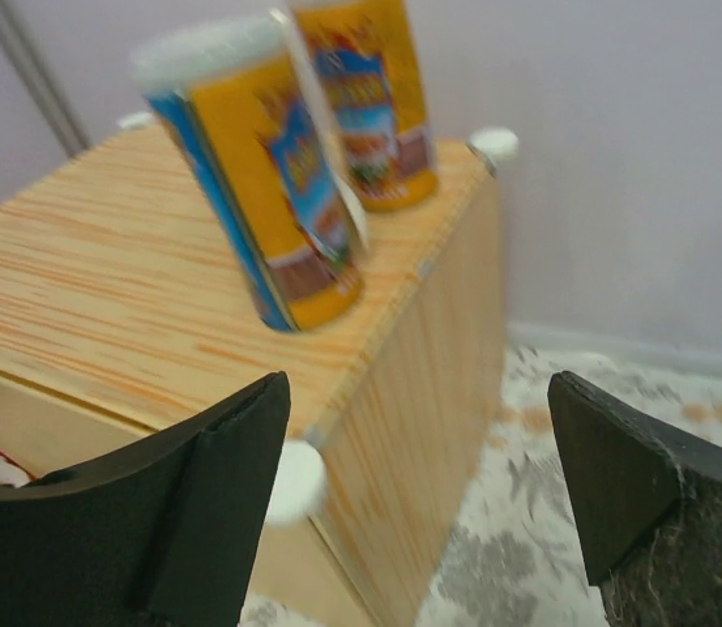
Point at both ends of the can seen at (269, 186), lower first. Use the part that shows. (325, 322) and (201, 24)
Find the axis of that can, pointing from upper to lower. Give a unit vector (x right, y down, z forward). x=0.26, y=0.74, z=0.62
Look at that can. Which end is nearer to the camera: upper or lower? Upper.
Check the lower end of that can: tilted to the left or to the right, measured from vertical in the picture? Right.
